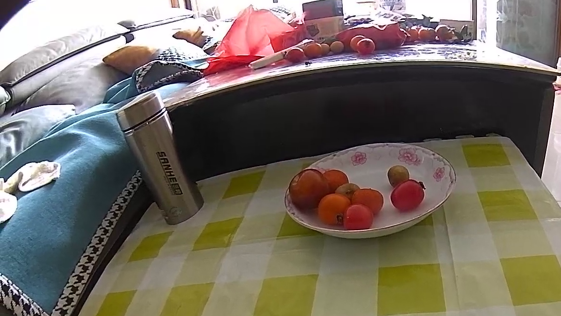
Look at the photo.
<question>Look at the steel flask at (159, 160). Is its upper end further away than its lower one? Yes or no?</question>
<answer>No</answer>
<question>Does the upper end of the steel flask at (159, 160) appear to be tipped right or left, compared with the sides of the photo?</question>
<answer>Left</answer>
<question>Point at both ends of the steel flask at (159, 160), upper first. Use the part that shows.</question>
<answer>(135, 99) and (186, 220)</answer>
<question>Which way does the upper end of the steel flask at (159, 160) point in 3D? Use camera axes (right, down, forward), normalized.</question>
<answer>(-0.27, -0.90, -0.35)</answer>
